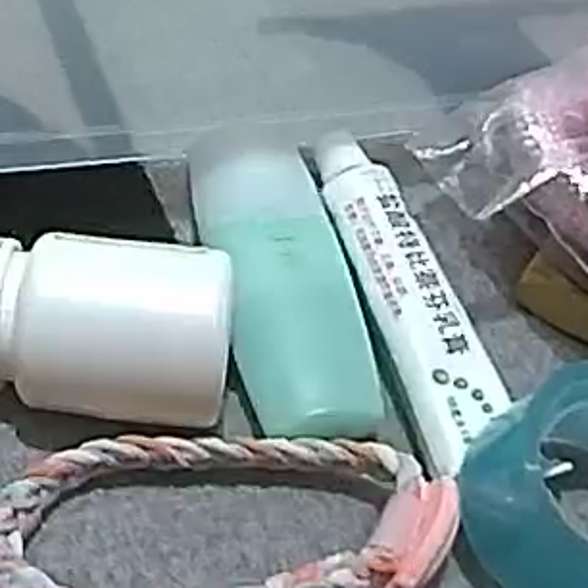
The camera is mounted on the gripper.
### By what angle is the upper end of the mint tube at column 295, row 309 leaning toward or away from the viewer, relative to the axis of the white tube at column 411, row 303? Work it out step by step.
Ends: upper column 249, row 149; lower column 340, row 468
Axis, lower to upper (right, down, forward): x=-0.23, y=-0.80, z=0.56
Other ends: upper column 337, row 139; lower column 484, row 467
Other axis, lower to upper: x=-0.31, y=-0.81, z=0.50
Result: away from the viewer by 3 degrees

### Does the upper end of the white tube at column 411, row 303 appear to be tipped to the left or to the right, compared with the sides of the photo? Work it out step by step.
Ends: upper column 337, row 139; lower column 484, row 467
Result: to the left

